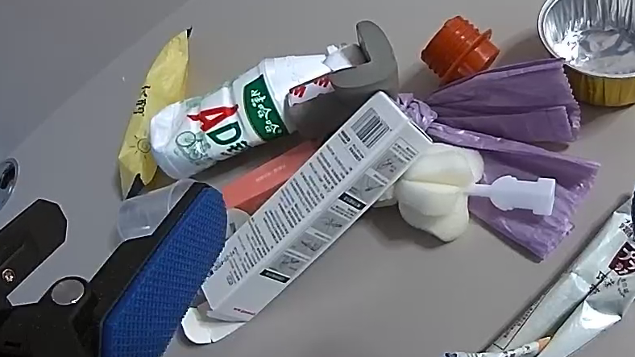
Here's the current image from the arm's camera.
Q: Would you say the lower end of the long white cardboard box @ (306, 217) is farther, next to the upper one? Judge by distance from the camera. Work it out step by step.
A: Ends: lower (207, 319); upper (406, 111)
Axis, upper to lower (right, down, forward): (-0.67, 0.71, 0.22)
Result: Yes
